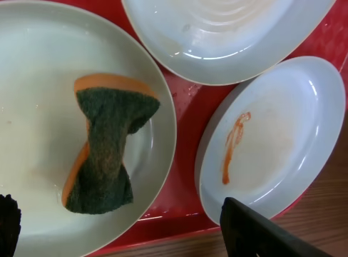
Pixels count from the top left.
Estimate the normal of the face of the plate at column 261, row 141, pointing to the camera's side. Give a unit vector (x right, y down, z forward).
(0.51, 0.37, -0.77)
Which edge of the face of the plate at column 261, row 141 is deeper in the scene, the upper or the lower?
the lower edge
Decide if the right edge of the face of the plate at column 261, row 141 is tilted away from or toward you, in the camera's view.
away from me
